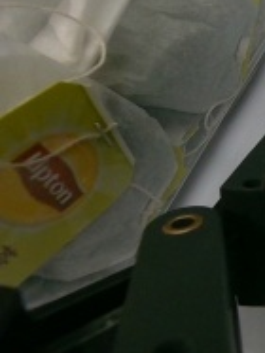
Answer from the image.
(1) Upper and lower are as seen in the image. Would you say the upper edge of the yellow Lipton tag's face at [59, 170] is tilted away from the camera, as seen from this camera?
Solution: no
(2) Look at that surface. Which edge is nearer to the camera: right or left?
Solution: the left edge
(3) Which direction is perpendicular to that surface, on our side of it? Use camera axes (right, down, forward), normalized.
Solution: x=0.67, y=0.36, z=-0.66
